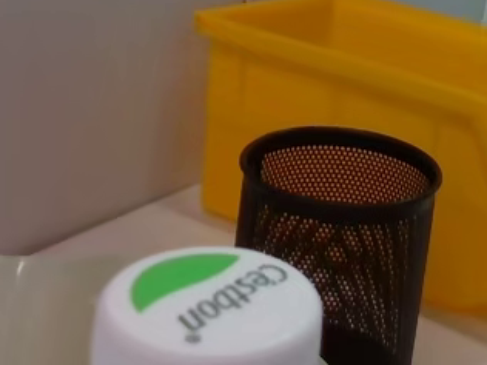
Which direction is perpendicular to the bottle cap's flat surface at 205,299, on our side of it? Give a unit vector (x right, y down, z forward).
[0.07, -0.91, -0.41]
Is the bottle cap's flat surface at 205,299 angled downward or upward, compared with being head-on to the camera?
Up
